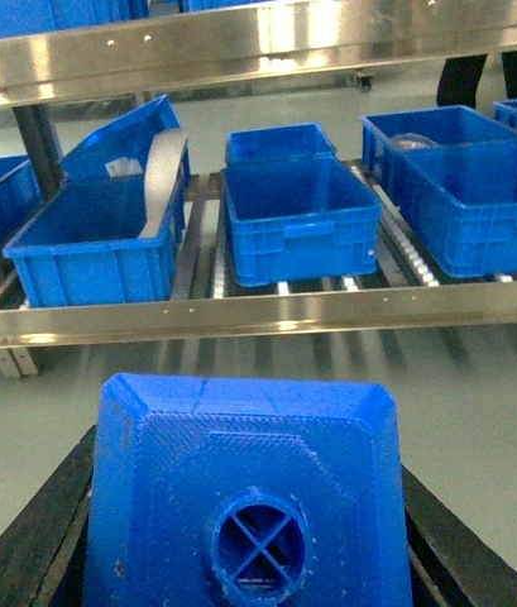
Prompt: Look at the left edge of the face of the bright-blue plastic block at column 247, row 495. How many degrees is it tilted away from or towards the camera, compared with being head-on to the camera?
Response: 7° towards the camera

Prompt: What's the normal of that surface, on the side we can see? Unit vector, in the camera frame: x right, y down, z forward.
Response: [0.15, -0.11, -0.98]

